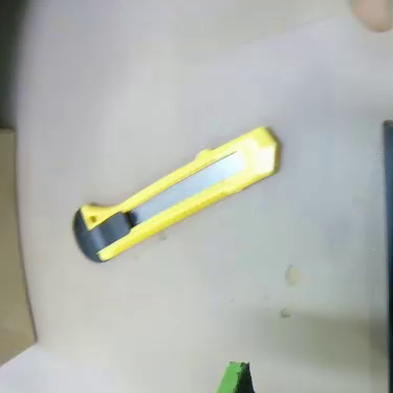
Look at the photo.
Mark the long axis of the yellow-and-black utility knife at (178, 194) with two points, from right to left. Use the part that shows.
(278, 145) and (81, 249)
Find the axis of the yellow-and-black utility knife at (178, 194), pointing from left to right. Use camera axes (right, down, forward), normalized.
(0.78, -0.38, -0.49)
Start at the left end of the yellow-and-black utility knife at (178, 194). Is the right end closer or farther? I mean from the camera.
Closer.
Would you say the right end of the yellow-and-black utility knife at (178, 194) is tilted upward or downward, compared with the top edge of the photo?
Upward.
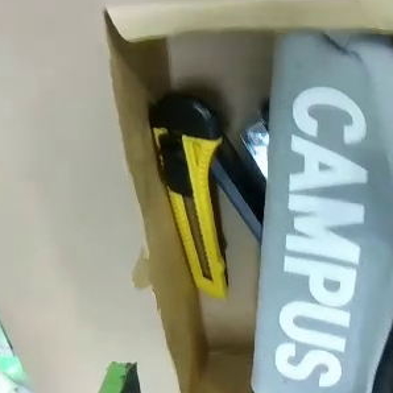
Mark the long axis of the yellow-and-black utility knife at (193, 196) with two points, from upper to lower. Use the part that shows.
(176, 92) and (212, 299)
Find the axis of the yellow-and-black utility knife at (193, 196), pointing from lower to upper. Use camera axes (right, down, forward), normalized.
(-0.13, -0.78, -0.61)
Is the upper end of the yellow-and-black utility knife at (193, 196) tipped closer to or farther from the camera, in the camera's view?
Closer to the camera.
